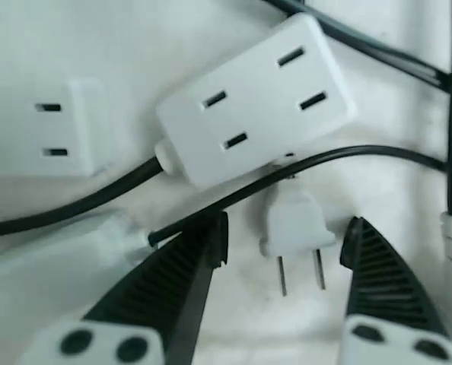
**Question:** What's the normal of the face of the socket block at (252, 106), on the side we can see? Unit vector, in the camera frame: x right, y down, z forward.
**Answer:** (-0.18, 0.21, -0.96)

